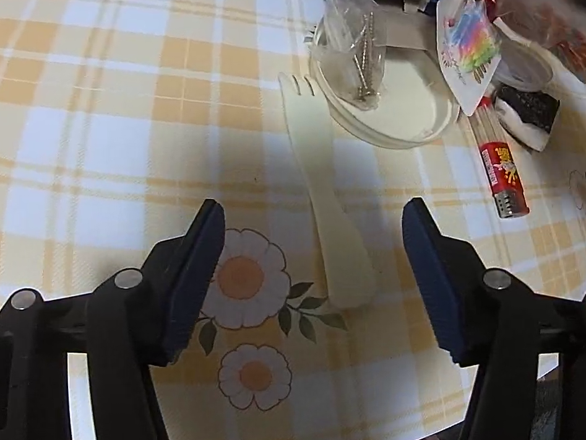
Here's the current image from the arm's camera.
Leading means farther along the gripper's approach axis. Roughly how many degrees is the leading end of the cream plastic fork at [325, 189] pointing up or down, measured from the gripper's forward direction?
44 degrees up
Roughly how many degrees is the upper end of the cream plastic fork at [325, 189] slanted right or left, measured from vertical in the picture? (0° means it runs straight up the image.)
14 degrees left
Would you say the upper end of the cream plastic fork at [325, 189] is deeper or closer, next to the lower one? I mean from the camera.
deeper
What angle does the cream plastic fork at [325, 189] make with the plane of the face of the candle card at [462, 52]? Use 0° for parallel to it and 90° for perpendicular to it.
21 degrees
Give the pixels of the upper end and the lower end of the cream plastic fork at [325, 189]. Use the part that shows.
[295, 69] and [355, 307]
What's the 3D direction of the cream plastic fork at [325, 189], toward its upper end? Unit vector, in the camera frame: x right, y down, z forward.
x=-0.20, y=-0.95, z=0.24
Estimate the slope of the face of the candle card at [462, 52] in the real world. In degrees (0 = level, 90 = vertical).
22 degrees
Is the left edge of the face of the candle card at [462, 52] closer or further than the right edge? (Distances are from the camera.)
closer
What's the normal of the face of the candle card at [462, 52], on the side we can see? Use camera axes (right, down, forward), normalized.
x=0.50, y=0.04, z=-0.86
